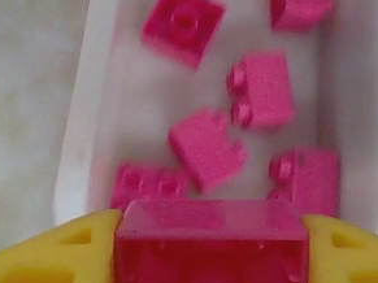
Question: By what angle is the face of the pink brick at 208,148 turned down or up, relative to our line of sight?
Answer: up by 7°

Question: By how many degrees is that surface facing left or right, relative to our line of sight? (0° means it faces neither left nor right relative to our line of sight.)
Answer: right by 7°

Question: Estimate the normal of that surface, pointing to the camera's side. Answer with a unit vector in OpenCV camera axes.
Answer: x=0.08, y=-0.14, z=-0.99

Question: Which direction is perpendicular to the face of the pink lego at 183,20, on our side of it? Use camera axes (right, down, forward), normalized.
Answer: x=0.05, y=-0.03, z=-1.00

